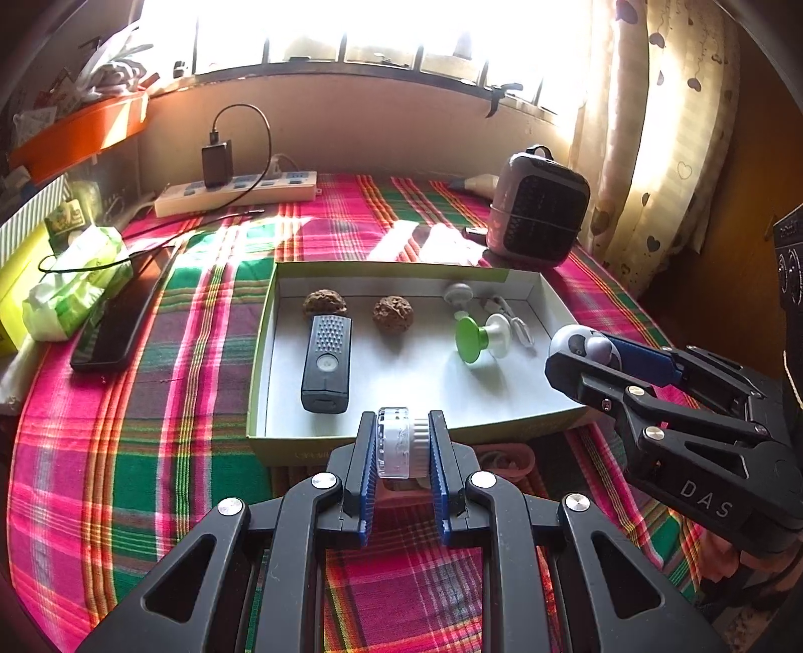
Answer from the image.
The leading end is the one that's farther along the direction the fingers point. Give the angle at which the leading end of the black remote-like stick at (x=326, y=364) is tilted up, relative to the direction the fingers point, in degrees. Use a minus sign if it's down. 34
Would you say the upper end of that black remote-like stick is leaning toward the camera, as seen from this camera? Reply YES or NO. NO
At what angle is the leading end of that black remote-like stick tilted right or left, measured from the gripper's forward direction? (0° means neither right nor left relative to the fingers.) 4 degrees left
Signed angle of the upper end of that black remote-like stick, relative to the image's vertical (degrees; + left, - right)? -6
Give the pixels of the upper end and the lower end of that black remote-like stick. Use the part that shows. (x=332, y=315) and (x=322, y=413)
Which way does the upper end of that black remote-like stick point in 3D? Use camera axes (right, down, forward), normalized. x=-0.07, y=-0.72, z=0.69
